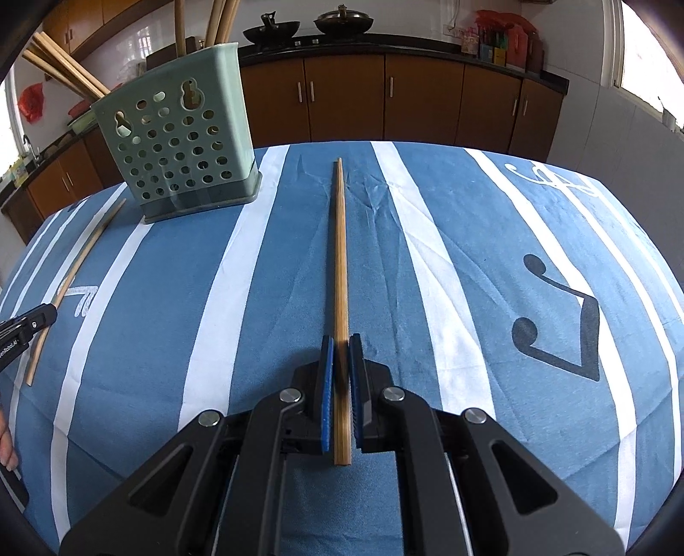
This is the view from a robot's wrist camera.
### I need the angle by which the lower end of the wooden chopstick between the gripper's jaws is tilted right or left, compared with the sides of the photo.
0°

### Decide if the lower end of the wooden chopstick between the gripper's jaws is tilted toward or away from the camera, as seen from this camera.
toward

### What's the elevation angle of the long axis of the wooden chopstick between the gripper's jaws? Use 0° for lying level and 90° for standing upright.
0°

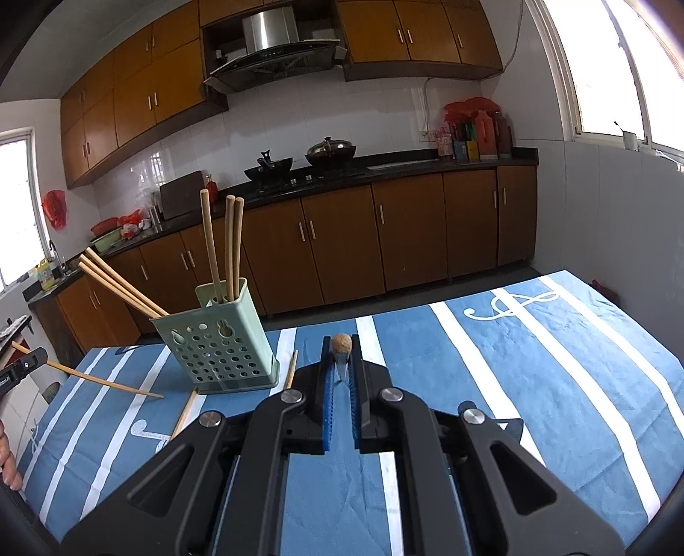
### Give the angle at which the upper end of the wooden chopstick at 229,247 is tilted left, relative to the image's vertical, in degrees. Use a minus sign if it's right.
0

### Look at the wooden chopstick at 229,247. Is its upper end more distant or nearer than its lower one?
nearer

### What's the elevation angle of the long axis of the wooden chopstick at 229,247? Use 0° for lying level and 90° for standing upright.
65°

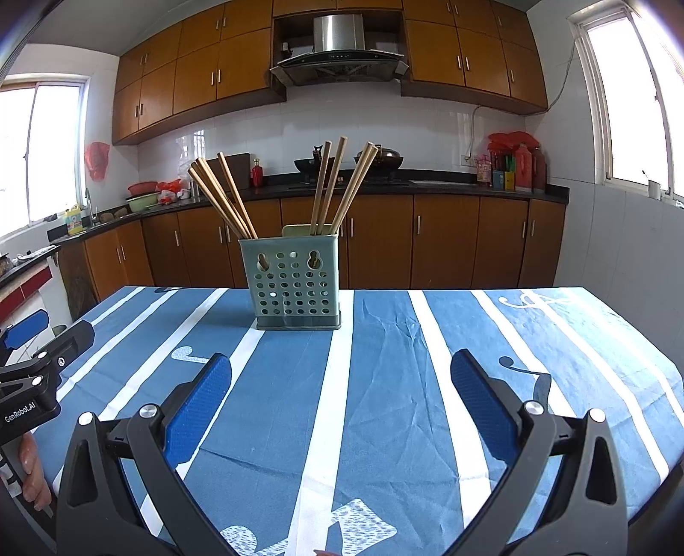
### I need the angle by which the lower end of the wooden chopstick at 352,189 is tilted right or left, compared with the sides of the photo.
25° left

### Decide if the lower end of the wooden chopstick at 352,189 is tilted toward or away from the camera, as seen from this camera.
away

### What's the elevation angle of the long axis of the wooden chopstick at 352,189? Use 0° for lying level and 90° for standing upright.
63°

